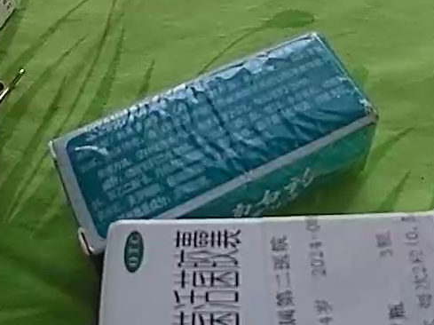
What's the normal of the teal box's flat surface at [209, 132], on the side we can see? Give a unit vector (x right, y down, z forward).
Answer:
(-0.09, -0.49, -0.86)
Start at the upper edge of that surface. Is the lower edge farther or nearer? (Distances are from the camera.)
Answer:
Nearer.
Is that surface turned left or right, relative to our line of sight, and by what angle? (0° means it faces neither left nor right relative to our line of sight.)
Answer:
7° left.
